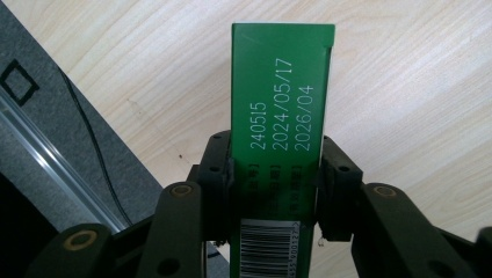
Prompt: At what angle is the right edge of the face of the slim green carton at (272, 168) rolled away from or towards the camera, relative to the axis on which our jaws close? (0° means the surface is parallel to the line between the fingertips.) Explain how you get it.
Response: Normal (right, down, forward): (-0.04, 0.20, -0.98)
Line between the fingertips: (1.00, 0.00, 0.00)
Result: Towards the camera by 2 degrees

